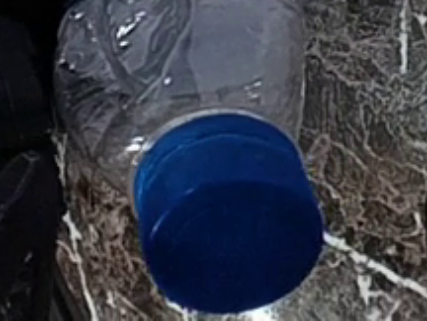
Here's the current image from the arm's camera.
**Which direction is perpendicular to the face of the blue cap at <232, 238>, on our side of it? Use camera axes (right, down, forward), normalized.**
x=-0.01, y=0.45, z=-0.89

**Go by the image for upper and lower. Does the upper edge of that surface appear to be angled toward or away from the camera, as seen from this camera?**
Toward the camera

